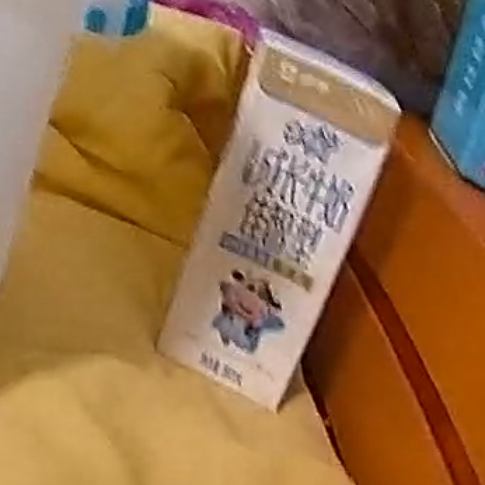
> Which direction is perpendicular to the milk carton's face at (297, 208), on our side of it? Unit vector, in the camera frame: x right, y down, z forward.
x=-0.08, y=0.27, z=-0.96
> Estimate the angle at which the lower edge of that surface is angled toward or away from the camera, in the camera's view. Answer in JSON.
{"direction": "away", "degrees": 14}
